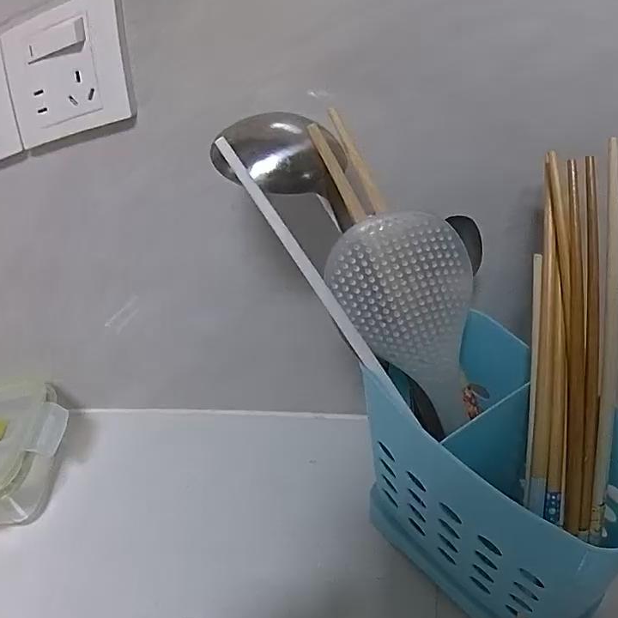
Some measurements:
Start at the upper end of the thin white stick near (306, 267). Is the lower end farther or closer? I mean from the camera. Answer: farther
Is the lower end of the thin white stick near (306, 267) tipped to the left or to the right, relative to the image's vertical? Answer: right
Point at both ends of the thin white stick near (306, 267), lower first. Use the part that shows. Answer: (396, 401) and (216, 137)
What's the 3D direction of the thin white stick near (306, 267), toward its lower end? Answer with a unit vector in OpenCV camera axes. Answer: x=0.54, y=0.77, z=0.33
